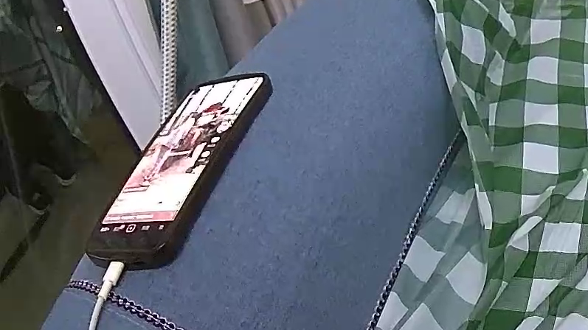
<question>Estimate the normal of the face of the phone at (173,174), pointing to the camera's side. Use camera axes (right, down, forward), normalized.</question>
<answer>x=-0.33, y=-0.75, z=-0.58</answer>
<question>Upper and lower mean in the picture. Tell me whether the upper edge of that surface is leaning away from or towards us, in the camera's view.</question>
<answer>Away.</answer>
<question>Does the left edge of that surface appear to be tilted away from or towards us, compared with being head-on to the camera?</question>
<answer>Away.</answer>
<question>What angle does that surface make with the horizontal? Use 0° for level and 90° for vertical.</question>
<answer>4 degrees.</answer>
